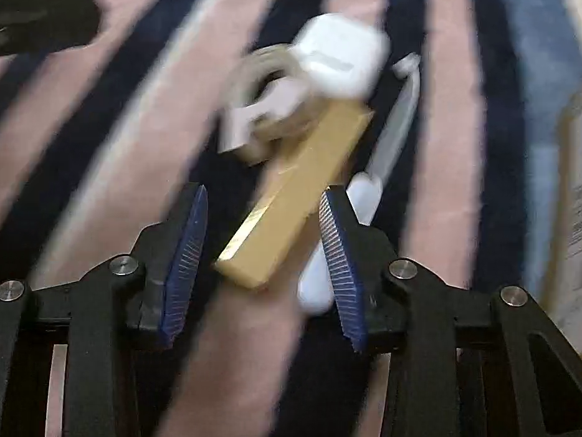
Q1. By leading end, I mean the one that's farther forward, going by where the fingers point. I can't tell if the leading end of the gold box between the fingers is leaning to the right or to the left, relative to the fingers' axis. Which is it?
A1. Right.

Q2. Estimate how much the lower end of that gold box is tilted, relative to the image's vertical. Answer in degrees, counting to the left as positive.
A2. 35

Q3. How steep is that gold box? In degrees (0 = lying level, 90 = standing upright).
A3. 1°.

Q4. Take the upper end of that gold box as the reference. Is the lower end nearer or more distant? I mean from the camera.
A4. Nearer.

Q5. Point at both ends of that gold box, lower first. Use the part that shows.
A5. (231,281) and (356,100)

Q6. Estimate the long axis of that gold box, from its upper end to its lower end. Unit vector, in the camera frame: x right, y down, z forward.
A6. [-0.54, 0.80, -0.28]

